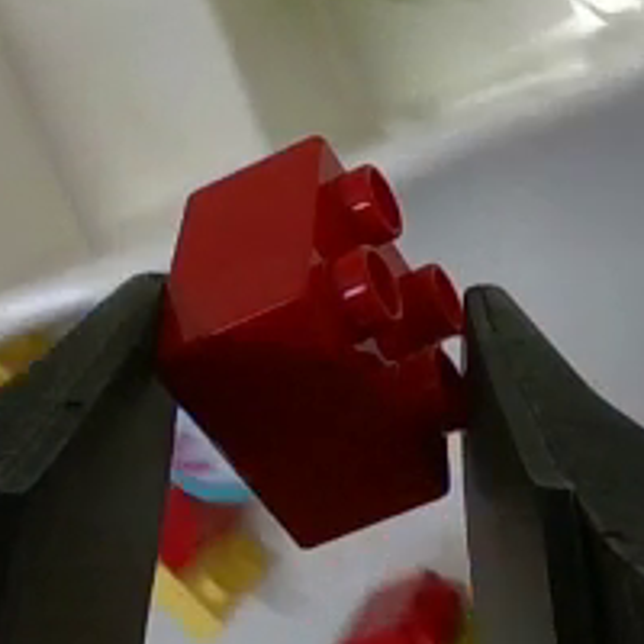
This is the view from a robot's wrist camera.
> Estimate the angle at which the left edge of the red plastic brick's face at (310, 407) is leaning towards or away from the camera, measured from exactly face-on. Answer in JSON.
{"direction": "towards", "degrees": 3}
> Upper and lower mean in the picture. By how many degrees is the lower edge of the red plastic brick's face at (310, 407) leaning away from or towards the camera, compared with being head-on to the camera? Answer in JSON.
{"direction": "away", "degrees": 48}
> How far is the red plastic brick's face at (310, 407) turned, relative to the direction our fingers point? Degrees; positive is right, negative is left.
4
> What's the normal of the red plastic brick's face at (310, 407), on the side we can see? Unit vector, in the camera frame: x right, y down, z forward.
[0.04, 0.69, -0.72]
